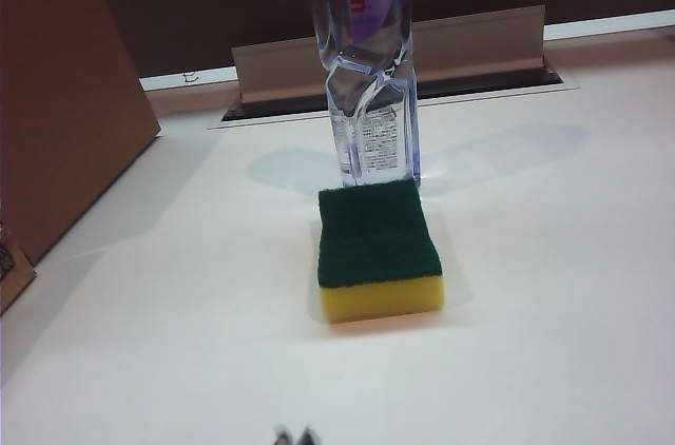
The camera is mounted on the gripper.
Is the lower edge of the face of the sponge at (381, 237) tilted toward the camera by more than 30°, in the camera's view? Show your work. Normal (right, down, forward): x=-0.15, y=-0.80, z=-0.58
Result: Yes
